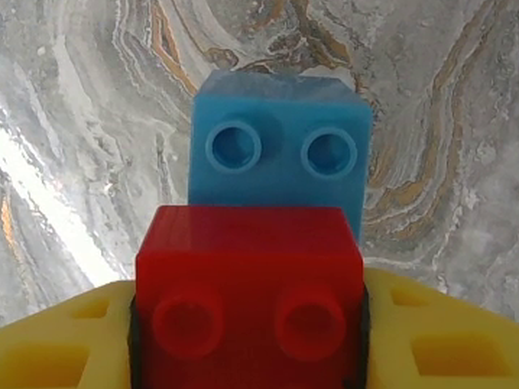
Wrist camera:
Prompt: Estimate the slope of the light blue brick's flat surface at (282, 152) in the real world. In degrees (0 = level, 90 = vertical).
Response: 8 degrees

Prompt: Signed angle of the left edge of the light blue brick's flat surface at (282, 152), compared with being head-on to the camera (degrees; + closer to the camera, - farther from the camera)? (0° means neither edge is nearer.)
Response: 3

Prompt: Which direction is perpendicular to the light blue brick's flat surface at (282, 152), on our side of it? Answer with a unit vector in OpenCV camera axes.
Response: (0.01, 0.20, -0.98)

